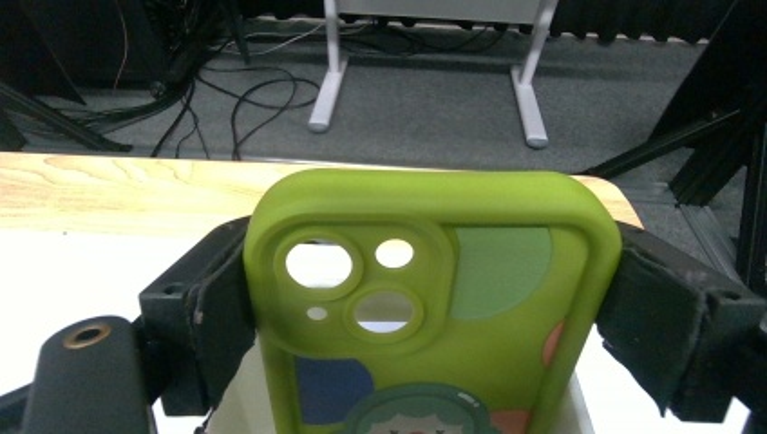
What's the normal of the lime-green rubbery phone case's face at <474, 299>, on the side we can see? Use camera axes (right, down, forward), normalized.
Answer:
x=0.03, y=0.40, z=-0.91
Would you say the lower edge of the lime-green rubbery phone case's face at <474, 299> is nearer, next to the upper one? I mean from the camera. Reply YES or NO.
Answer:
NO
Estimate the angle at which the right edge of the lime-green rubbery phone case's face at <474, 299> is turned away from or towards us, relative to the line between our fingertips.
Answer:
2° away.
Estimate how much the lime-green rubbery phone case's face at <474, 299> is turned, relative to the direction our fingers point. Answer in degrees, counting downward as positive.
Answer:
6
